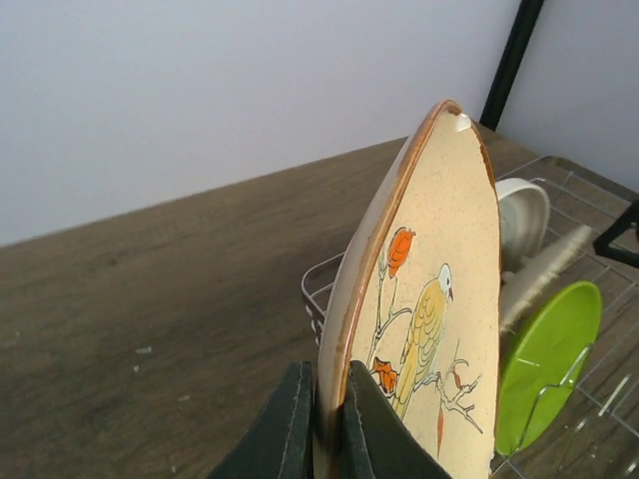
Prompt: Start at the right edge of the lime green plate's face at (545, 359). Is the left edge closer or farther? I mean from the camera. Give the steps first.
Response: Normal (right, down, forward): x=0.54, y=0.28, z=-0.79
Result: closer

